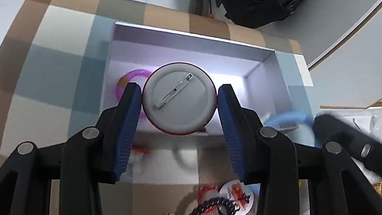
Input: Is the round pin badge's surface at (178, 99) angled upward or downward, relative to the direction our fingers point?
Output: upward
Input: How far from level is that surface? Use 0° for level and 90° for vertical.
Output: 22 degrees
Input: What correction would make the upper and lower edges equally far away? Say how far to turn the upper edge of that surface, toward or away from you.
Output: turn it toward me by 12 degrees
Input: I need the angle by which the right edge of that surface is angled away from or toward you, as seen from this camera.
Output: 0 degrees
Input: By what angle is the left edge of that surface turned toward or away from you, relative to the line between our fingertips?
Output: away from me by 1 degree
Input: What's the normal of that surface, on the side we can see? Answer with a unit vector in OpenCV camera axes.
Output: [0.05, -0.18, -0.98]
